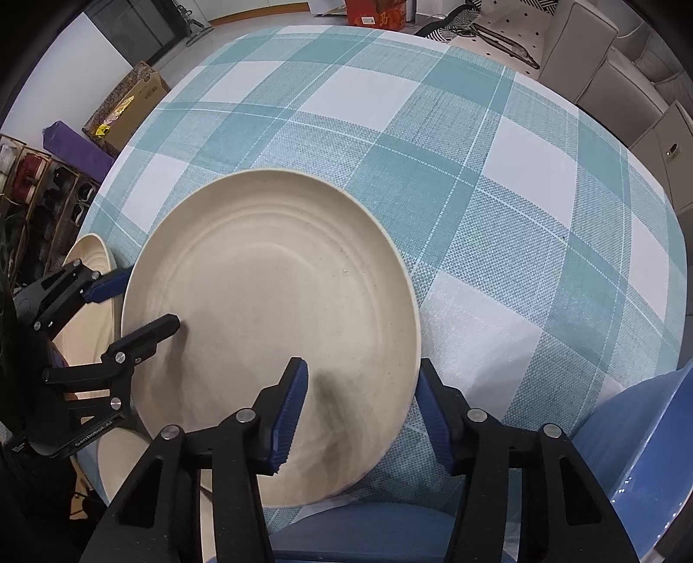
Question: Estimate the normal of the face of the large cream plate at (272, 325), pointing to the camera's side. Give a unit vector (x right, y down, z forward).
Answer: x=-0.16, y=-0.20, z=-0.97

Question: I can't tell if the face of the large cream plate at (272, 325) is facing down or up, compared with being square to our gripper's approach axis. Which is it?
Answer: up

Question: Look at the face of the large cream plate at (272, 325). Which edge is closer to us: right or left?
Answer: the right edge

